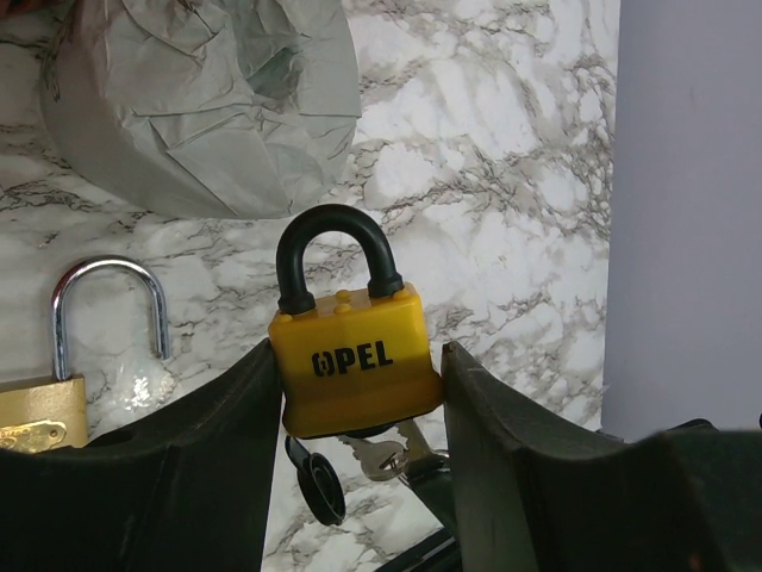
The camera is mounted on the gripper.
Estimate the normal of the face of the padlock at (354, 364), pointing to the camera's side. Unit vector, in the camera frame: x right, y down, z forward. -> x=0.06, y=0.18, z=-0.98
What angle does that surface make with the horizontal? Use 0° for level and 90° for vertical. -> 37 deg
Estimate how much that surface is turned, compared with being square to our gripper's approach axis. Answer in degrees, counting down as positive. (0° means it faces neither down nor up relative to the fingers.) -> -39
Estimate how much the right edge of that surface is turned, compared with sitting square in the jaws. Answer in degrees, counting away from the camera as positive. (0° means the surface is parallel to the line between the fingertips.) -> 4
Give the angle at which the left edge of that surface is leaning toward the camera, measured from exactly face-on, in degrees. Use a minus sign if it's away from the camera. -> 1
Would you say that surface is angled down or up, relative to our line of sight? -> down
